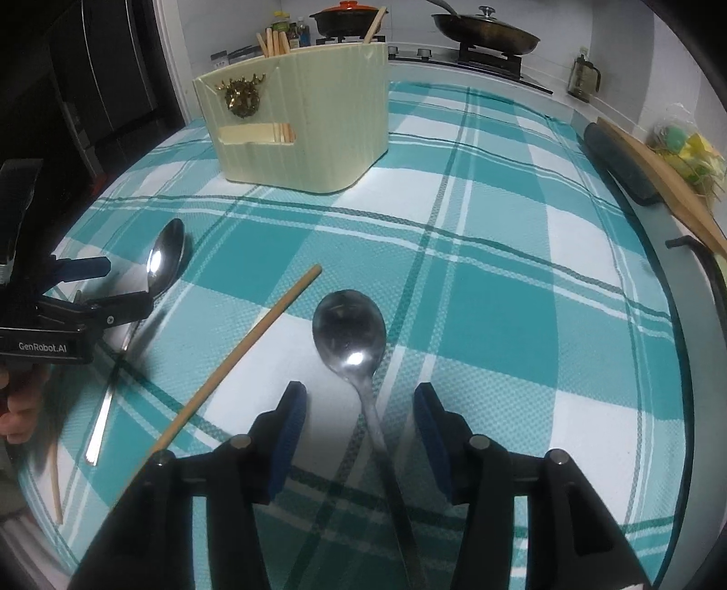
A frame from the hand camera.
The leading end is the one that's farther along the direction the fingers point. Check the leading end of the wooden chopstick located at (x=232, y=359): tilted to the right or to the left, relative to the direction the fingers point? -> Right
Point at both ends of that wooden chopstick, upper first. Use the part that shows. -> (x=320, y=266) and (x=152, y=458)
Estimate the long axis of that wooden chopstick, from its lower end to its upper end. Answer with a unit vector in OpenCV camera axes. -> x=0.57, y=-0.67, z=0.47
